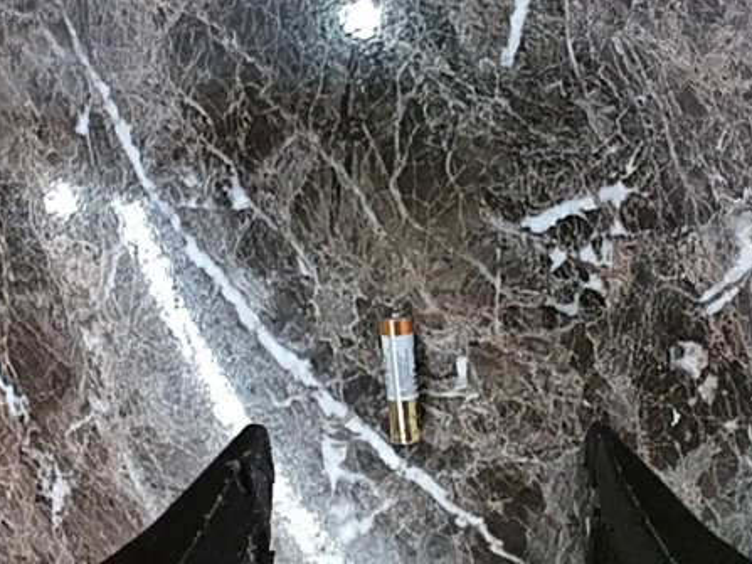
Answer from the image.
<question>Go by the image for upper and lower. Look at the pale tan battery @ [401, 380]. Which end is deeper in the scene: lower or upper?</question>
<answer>Lower</answer>
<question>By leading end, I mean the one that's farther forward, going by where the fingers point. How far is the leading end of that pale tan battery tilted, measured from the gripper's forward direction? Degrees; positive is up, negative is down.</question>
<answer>57</answer>
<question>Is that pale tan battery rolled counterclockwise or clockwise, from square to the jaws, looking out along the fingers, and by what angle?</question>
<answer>Counterclockwise by 5°</answer>
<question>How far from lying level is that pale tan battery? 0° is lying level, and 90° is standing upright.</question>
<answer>1°</answer>
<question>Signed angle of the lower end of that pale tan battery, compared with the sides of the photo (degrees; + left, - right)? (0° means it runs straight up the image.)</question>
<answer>-5</answer>
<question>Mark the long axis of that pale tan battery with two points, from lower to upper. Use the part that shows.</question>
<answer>[407, 444] and [395, 317]</answer>
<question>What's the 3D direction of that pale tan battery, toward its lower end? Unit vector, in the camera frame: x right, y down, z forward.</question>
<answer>[0.08, 0.99, 0.07]</answer>
